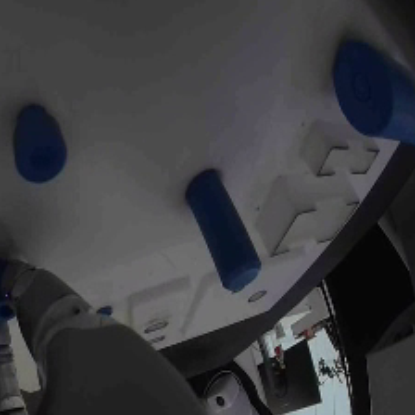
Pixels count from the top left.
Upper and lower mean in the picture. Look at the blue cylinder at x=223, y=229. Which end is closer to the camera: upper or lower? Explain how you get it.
Ends: lower x=247, y=286; upper x=196, y=175
Axis, upper to lower (right, down, forward): (0.46, 0.75, -0.47)
Result: The lower end
